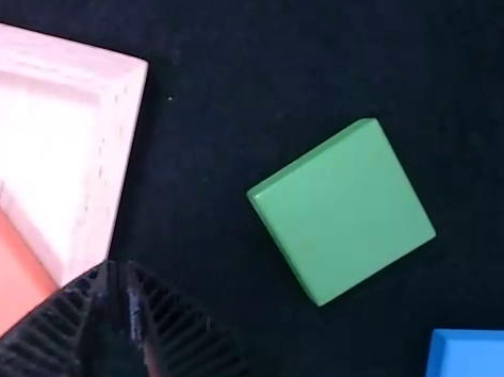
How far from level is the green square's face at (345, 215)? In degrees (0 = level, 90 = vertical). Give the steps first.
Normal (right, down, forward): (0.23, 0.15, -0.96)
Up: (0.22, 0.15, -0.96)
Result: 1 deg.
